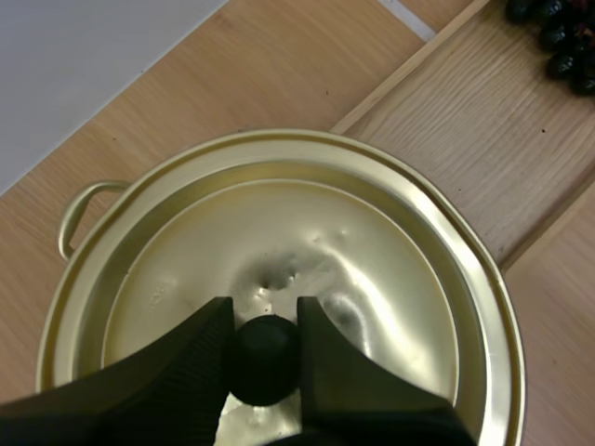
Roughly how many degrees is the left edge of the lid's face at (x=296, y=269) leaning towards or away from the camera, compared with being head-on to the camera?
5° away
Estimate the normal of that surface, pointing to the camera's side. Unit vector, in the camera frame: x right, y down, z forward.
x=-0.08, y=-0.17, z=-0.98
